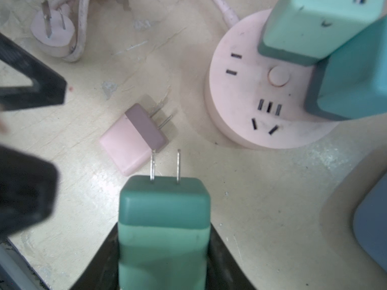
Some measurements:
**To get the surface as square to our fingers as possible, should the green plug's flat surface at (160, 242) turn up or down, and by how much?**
Turn it 25 degrees down.

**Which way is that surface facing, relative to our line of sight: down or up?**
Down.

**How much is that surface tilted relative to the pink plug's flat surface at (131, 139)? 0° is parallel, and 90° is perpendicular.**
9 degrees.

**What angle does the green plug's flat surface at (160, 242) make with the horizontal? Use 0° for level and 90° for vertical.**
9 degrees.

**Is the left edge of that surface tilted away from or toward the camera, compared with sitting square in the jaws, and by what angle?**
2 degrees away.

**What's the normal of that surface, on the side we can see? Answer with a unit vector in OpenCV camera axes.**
x=0.16, y=0.07, z=-0.98

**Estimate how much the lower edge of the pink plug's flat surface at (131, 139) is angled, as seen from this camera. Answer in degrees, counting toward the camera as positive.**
2

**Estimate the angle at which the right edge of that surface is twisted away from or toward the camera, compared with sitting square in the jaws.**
9 degrees toward.

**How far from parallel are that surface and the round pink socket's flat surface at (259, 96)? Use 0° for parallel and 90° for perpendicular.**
1 degree.

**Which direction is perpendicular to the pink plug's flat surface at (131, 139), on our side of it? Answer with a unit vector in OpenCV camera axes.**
x=0.04, y=-0.01, z=-1.00

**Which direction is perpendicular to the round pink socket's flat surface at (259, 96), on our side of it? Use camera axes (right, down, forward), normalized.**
x=0.05, y=-0.03, z=-1.00

